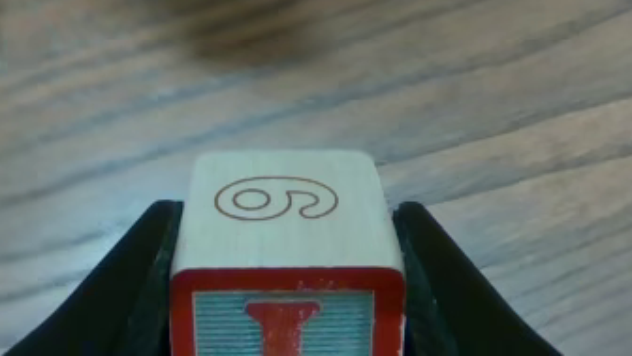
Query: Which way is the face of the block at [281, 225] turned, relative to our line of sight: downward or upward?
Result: up
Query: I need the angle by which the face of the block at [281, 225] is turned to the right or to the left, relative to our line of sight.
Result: left by 2°
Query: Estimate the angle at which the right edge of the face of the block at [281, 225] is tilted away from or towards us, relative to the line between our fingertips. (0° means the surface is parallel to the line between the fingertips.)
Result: towards by 2°
